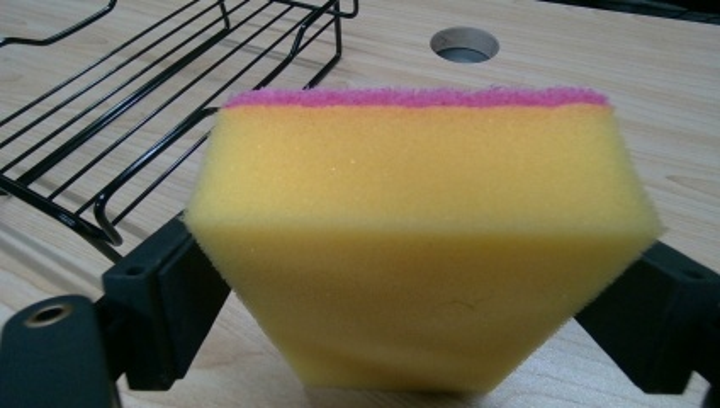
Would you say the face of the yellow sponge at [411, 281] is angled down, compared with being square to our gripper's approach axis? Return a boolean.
true
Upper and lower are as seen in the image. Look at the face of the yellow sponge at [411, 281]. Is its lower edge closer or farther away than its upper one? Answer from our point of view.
farther away
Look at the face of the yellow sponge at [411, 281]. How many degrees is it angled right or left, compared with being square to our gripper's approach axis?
left by 5 degrees
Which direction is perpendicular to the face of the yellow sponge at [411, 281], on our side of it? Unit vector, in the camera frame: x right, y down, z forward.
[-0.07, 0.79, -0.61]
